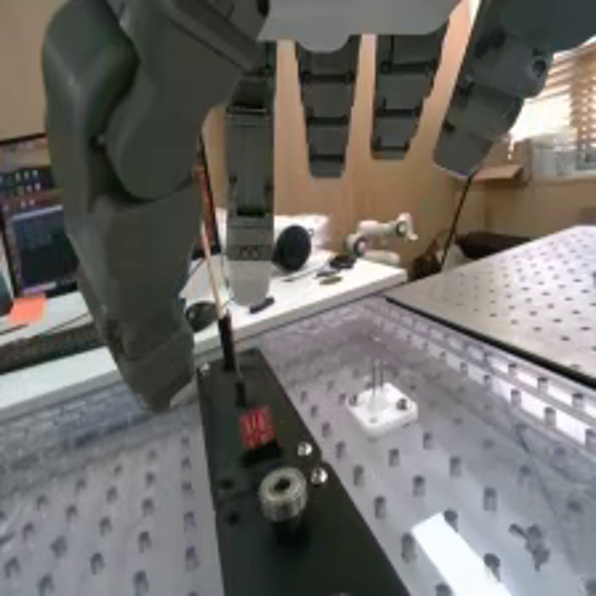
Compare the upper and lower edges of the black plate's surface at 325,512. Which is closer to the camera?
the lower edge

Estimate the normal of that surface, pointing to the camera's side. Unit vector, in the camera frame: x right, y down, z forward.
[-0.16, -0.96, -0.23]

